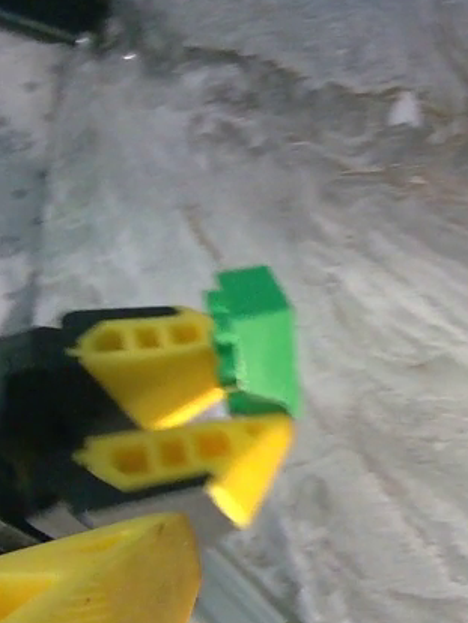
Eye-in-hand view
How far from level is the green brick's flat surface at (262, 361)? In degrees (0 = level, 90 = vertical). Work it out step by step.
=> Normal (right, down, forward): [0.16, 0.45, -0.88]
Up: [-0.86, -0.02, -0.51]
Result: 72°
